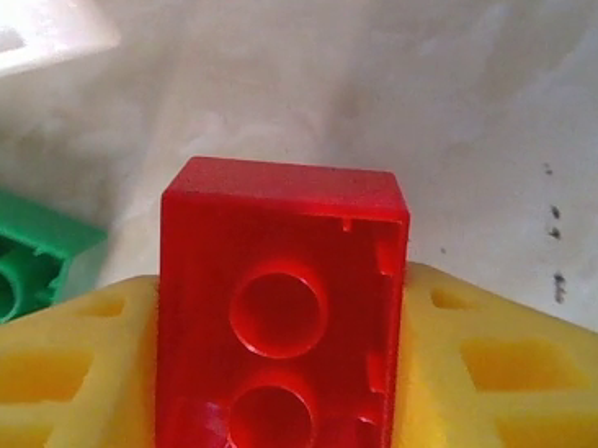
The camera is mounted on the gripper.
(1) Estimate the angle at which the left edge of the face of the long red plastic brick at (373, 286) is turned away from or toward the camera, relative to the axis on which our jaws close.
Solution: Away by 4°.
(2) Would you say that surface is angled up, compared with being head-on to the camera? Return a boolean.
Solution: False
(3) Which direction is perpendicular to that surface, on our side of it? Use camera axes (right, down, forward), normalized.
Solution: (-0.01, 0.27, -0.96)
